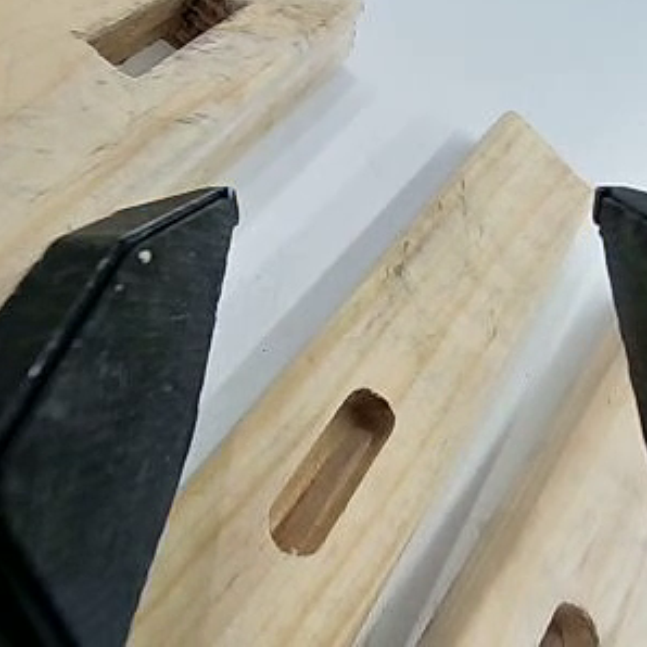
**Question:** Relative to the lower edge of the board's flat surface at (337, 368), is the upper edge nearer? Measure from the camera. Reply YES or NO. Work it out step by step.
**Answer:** Normal (right, down, forward): [0.29, -0.35, -0.89]
Result: NO

